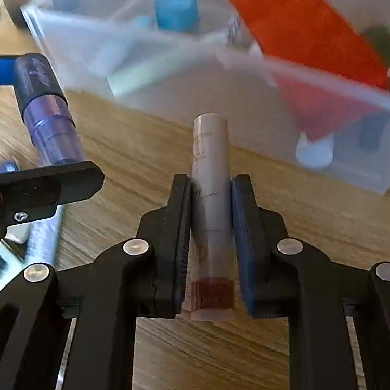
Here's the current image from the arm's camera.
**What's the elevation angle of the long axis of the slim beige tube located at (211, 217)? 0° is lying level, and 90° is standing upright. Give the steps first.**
Ends: lower (210, 319); upper (212, 114)
Axis, upper to lower (right, down, forward): (-0.04, 0.88, -0.47)
Up: (-0.11, -0.45, -0.89)
Result: 2 degrees

